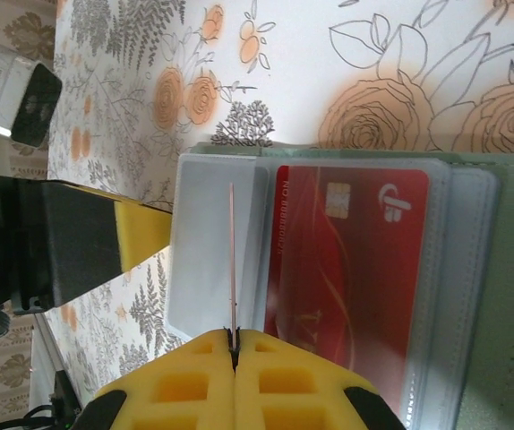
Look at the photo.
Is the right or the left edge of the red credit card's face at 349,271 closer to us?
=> The right edge.
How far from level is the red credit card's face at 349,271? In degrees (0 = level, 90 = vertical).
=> 1°.
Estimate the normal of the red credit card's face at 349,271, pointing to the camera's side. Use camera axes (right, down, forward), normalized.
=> x=-0.74, y=0.01, z=-0.67
